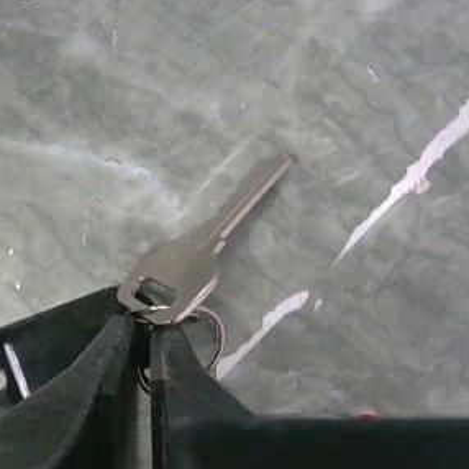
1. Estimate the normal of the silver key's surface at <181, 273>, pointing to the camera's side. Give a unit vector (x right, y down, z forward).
(0.00, -0.44, -0.90)
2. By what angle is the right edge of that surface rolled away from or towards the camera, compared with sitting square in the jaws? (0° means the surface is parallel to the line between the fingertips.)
Towards by 5 degrees.
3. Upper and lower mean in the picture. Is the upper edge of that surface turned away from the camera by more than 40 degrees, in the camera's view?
No.
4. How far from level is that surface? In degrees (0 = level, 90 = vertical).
23 degrees.
